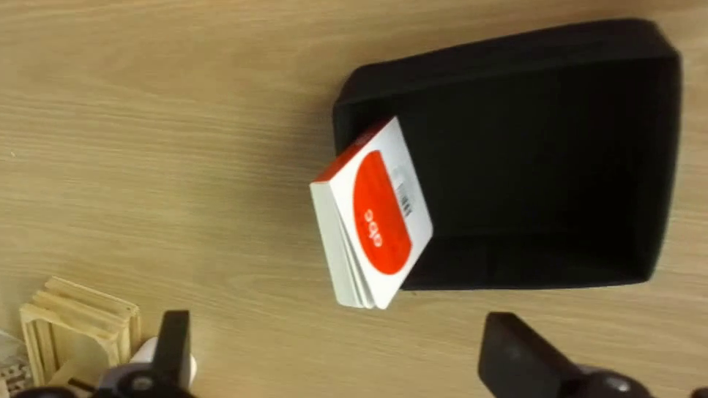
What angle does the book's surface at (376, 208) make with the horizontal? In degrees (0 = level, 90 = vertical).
76 degrees.
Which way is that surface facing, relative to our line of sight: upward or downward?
Up.
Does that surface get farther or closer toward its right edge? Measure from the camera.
Farther.
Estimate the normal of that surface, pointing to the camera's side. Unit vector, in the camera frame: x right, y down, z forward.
[0.85, -0.13, -0.51]
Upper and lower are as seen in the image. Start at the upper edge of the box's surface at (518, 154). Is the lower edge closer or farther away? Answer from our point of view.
Farther away.
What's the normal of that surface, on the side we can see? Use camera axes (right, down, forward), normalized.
[-0.18, 0.45, -0.88]
